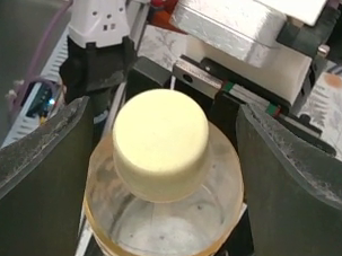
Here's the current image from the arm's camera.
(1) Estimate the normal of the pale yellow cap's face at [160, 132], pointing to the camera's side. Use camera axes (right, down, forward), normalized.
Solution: [0.01, -0.45, -0.89]
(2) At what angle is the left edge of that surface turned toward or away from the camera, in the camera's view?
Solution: 0°
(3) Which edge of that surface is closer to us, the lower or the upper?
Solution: lower
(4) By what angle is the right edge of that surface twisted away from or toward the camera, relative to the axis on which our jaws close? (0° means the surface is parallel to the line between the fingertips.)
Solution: 0°
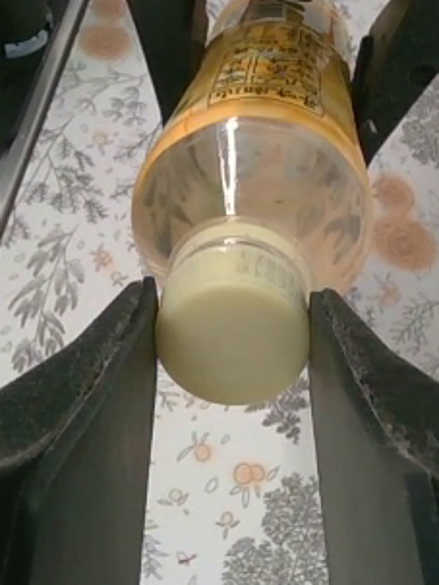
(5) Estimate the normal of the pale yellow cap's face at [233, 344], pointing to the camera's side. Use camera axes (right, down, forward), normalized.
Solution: [0.01, 0.51, -0.86]
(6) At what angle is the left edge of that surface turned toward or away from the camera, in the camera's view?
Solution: 2° toward
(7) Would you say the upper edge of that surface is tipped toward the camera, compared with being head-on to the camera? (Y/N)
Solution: Y
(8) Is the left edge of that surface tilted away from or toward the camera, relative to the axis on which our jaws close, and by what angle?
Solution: 3° toward
